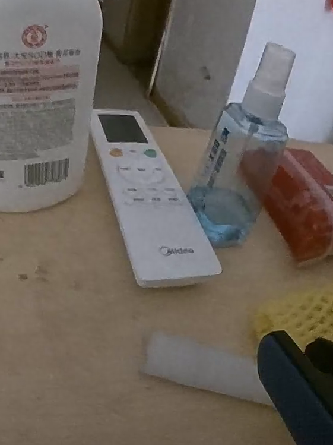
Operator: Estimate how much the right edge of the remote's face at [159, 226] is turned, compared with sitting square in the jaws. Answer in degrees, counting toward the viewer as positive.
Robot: -6
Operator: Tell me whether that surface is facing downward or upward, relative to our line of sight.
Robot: up
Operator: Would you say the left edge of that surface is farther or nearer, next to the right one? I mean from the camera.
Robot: nearer
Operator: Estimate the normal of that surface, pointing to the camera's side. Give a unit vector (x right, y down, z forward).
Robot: (0.24, -0.72, -0.66)
